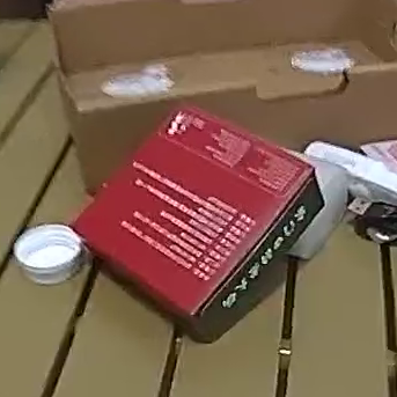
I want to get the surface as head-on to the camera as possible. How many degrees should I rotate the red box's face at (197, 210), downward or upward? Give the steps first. Normal (right, down, forward): x=-0.31, y=-0.53, z=-0.79
Result: turn it downward by 33 deg
